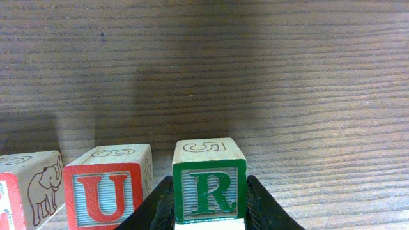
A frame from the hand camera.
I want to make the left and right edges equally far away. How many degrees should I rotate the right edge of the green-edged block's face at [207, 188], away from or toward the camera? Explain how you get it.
Normal (right, down, forward): (0.05, 0.05, -1.00)
Result: turn it toward the camera by 4 degrees
